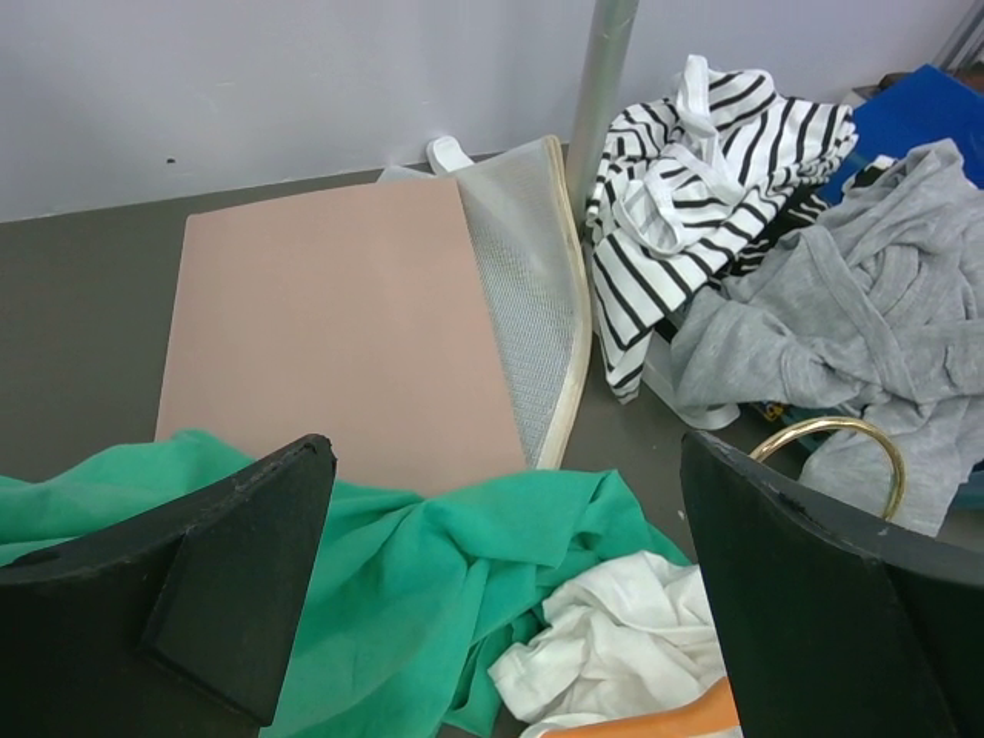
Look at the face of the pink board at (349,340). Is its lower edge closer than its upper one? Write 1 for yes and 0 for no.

1

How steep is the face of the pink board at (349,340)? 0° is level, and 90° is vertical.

1 degree

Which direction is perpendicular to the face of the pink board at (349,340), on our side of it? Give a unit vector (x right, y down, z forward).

(0.00, -0.54, -0.84)

